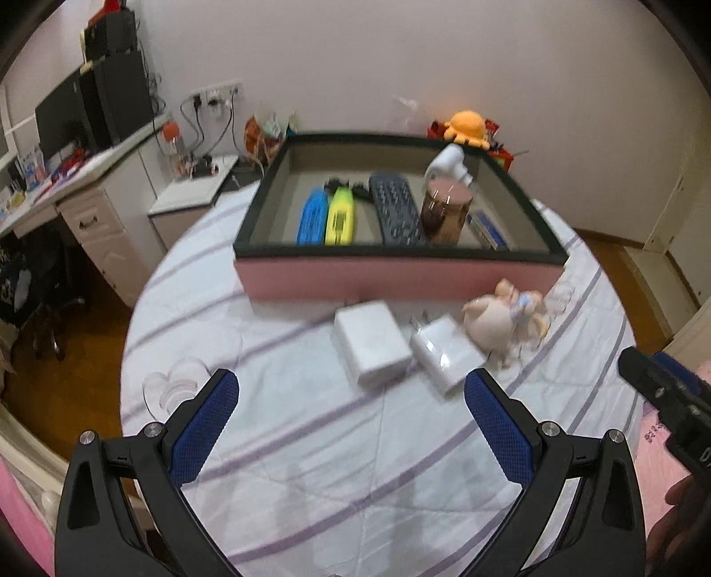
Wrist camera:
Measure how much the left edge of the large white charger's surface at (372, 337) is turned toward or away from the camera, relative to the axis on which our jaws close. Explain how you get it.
Normal (right, down, forward): (0.01, -0.63, -0.78)
Line between the fingertips: (1.00, 0.01, 0.04)
Result: away by 1°
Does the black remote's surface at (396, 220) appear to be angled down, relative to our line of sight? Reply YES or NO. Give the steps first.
Normal (right, down, forward): (0.06, -0.52, -0.85)
Result: NO
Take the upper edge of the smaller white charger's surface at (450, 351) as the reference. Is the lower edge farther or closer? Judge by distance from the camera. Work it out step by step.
Normal (right, down, forward): (0.01, -0.57, -0.82)
Result: closer
